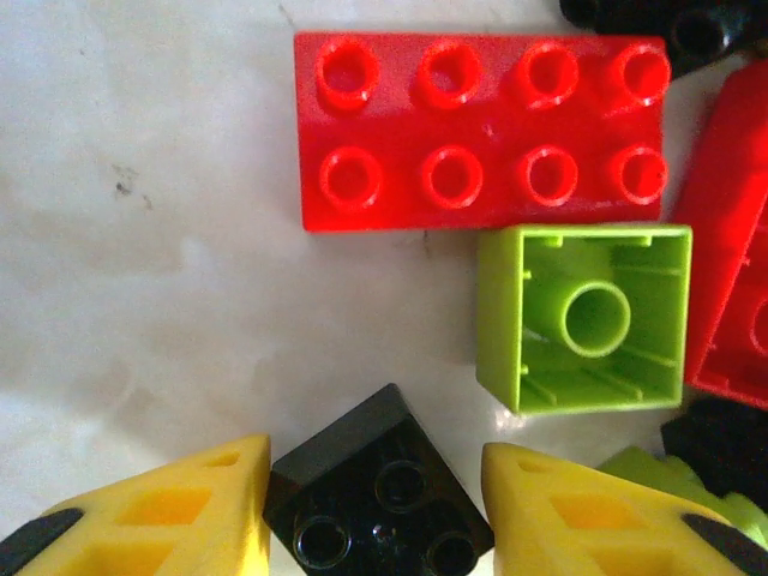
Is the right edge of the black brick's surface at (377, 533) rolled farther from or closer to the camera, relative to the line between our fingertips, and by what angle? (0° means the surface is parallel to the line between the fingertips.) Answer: farther by 6°
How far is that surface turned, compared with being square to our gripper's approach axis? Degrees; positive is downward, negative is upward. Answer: -24
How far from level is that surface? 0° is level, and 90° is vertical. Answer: 4°
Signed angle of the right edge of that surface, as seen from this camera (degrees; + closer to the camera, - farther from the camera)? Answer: -7
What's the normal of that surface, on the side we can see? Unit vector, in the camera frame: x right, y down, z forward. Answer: x=0.11, y=0.03, z=-0.99
